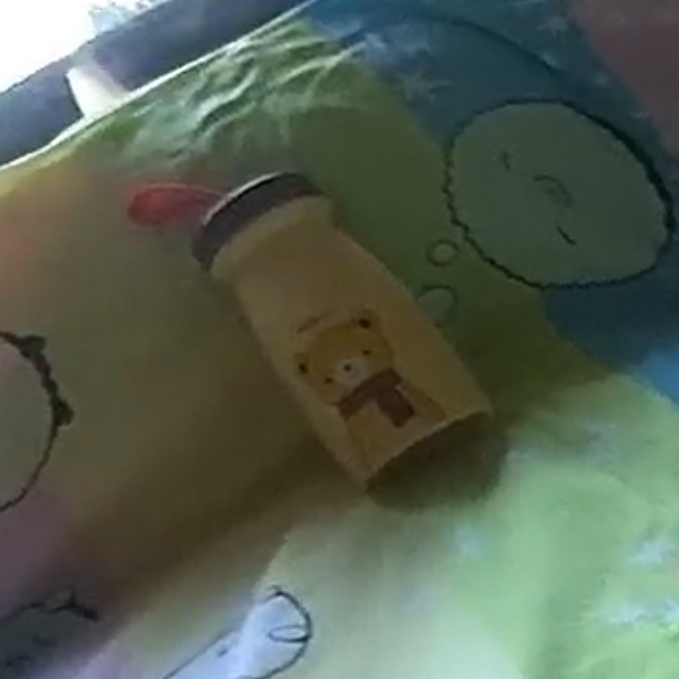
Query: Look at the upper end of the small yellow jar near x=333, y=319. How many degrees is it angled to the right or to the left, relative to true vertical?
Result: 14° left.
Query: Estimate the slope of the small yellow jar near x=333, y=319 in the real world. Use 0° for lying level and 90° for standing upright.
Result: 50°.
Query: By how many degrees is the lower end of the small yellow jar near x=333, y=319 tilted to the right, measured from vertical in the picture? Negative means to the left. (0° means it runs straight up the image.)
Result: 38
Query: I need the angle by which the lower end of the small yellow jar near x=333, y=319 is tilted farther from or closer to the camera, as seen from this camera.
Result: 24° closer.
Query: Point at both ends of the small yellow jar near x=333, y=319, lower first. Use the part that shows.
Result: x=430, y=450 and x=232, y=192
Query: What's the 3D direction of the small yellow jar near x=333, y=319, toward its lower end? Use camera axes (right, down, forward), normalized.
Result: (0.53, 0.75, -0.39)
